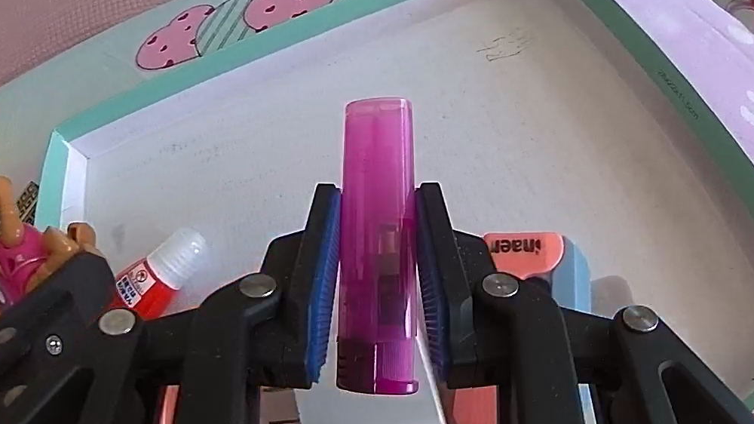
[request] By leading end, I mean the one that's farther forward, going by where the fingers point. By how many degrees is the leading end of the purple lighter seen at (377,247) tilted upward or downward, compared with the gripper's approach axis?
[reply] up by 49°
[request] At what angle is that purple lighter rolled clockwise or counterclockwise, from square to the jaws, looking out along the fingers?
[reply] CCW by 1°
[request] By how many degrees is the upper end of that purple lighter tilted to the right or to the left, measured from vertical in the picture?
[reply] left by 1°
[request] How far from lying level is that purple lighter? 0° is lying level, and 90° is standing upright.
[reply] 17°
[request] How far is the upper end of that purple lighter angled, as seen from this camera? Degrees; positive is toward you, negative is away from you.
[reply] -5
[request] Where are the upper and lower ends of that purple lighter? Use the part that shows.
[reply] (374,97) and (380,395)
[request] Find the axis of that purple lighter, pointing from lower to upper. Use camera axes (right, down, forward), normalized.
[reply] x=-0.02, y=-0.99, z=0.16
